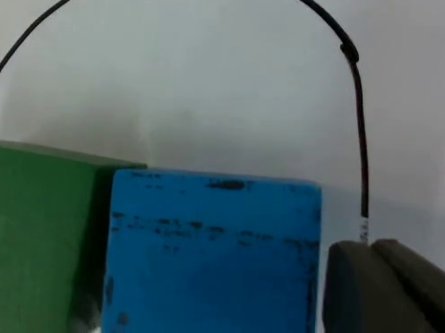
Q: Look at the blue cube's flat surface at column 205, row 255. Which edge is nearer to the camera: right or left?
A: right
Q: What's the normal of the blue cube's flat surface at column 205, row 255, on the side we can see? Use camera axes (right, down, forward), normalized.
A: x=-0.14, y=-0.06, z=-0.99
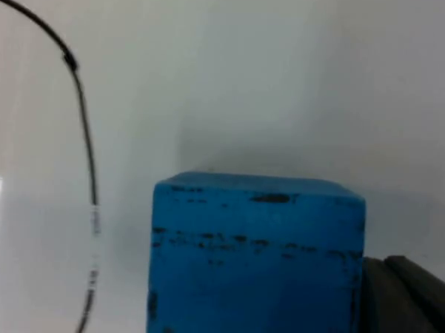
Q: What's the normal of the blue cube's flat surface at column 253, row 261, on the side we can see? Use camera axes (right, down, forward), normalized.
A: x=-0.10, y=0.00, z=-0.99
